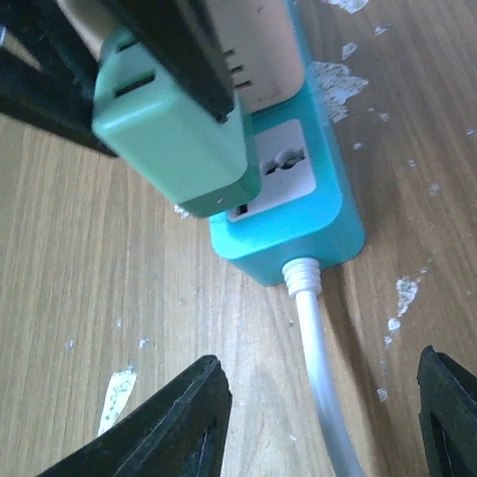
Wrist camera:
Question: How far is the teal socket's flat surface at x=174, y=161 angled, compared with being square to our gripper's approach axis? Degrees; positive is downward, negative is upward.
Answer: 32

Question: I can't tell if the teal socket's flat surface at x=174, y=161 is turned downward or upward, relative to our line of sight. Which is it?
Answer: Downward

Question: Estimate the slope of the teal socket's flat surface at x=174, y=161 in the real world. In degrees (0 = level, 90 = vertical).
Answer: 84°

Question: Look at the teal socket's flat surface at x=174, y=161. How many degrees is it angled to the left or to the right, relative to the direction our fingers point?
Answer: To the right by 12°

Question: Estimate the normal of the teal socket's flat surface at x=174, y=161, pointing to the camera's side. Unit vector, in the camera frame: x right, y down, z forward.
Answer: x=0.06, y=0.83, z=-0.56

